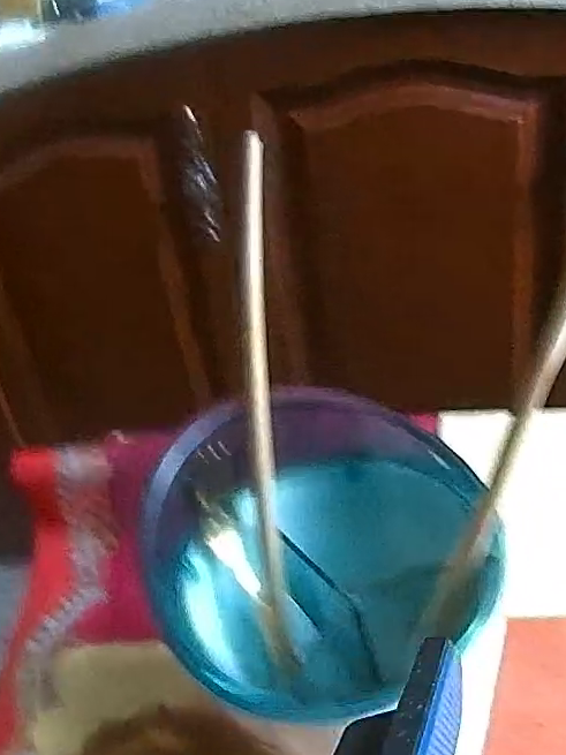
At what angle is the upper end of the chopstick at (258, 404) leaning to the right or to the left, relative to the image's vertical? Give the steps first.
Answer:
Ends: upper (258, 131); lower (287, 676)
Result: Left by 3°.
